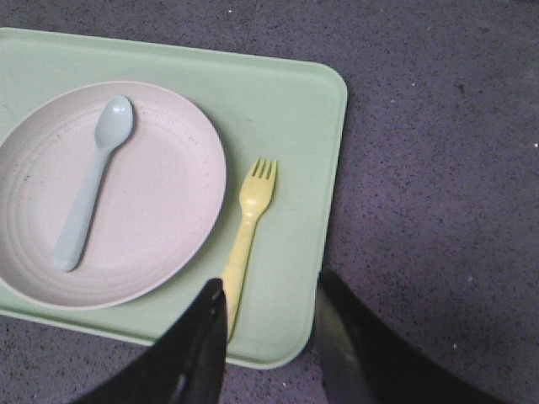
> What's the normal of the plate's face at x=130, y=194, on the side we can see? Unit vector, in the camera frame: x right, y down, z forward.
[-0.04, -0.38, -0.92]
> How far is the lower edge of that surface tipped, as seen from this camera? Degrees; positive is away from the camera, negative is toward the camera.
-25
